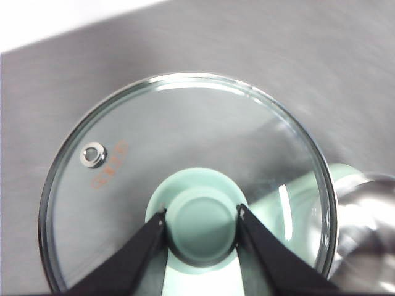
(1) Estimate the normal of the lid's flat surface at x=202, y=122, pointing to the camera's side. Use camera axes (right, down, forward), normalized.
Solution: x=0.08, y=-0.07, z=-0.99
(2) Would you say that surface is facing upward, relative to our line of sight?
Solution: yes
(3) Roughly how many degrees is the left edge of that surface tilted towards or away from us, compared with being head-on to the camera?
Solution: towards by 6 deg
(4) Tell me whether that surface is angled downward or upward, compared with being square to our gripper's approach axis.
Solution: up
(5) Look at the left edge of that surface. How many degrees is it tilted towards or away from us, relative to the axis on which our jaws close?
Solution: towards by 6 deg
